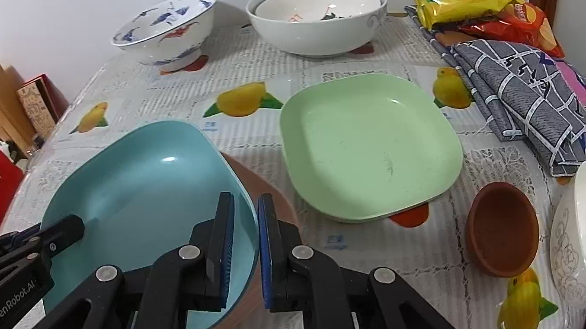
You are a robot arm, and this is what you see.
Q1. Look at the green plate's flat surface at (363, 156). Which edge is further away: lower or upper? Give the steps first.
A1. Normal (right, down, forward): (-0.11, -0.58, -0.80)
Result: the upper edge

